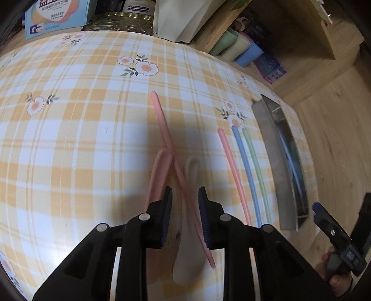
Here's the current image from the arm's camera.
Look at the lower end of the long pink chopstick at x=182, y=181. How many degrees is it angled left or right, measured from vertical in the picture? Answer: right by 19°
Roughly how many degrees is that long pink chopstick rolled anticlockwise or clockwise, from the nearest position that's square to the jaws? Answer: anticlockwise by 21°
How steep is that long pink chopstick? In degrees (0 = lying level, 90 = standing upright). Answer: 0°
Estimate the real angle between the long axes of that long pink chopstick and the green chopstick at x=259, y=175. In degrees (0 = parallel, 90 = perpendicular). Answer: 6°
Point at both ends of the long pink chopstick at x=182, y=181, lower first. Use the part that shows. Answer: x=213, y=268 and x=153, y=91
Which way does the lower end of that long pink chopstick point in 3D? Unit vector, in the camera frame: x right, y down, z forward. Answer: (0.32, 0.92, -0.23)
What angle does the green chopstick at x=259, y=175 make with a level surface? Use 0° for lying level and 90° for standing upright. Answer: 0°
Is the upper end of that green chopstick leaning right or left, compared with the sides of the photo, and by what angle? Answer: left by 15°
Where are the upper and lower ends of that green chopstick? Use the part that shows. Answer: x=243, y=127 and x=269, y=224
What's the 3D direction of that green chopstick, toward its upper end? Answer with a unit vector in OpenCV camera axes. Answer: (-0.23, -0.93, 0.27)
